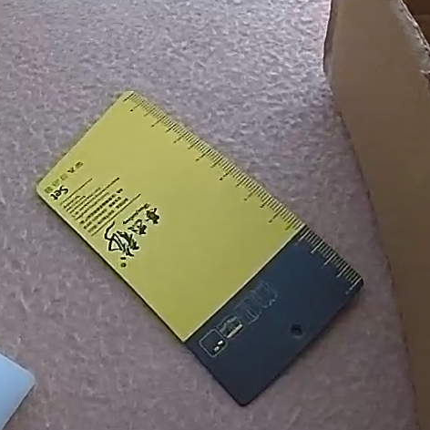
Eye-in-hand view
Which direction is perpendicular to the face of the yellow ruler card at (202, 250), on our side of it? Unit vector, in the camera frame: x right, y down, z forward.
x=0.00, y=-0.47, z=-0.88
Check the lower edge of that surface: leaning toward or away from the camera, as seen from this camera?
toward
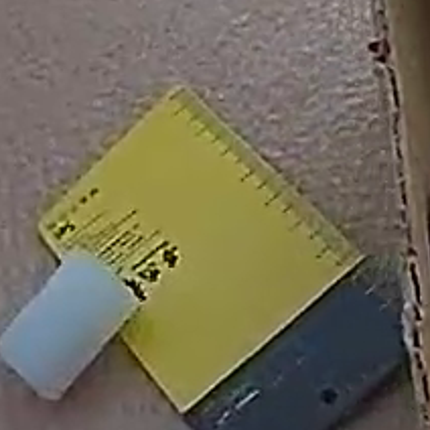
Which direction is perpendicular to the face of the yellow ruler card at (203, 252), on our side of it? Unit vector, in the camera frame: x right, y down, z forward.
x=-0.35, y=-0.55, z=-0.76
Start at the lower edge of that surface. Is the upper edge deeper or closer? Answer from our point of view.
deeper
